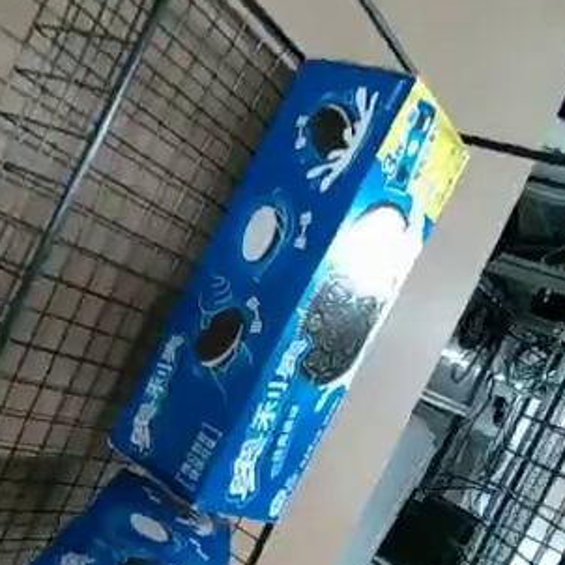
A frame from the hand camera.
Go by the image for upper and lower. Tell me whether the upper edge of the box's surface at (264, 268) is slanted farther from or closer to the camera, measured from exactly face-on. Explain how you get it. Normal (right, down, forward): (-0.43, -0.33, -0.84)
Result: farther
